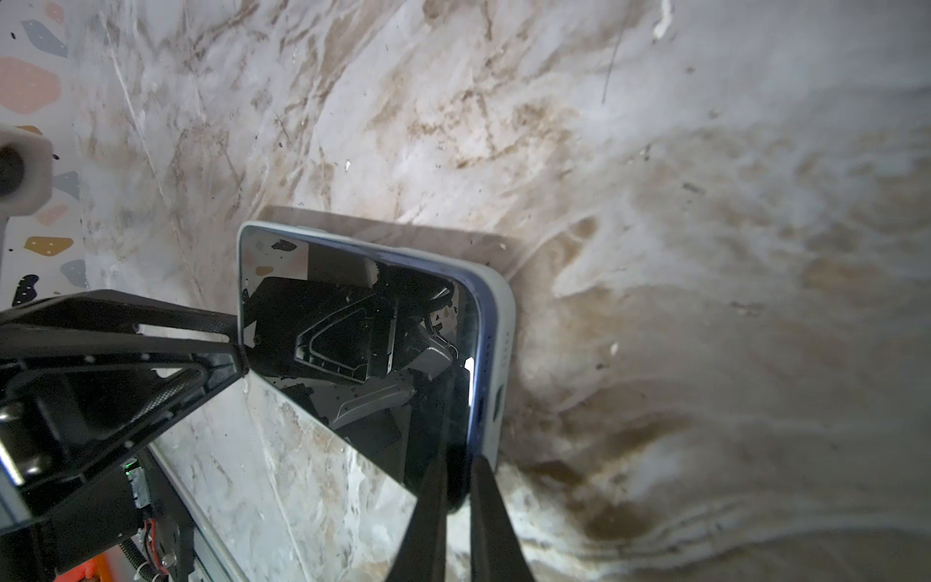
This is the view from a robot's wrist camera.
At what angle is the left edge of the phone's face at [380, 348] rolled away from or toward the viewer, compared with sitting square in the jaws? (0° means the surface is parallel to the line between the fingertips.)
36 degrees away.
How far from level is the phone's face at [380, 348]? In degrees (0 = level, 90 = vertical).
2 degrees.
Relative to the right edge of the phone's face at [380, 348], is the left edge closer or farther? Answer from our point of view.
Farther.
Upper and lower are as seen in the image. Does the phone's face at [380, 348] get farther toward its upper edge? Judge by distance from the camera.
No.
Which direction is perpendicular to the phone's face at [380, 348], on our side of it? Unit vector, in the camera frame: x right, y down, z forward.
(-0.56, 0.08, -0.82)
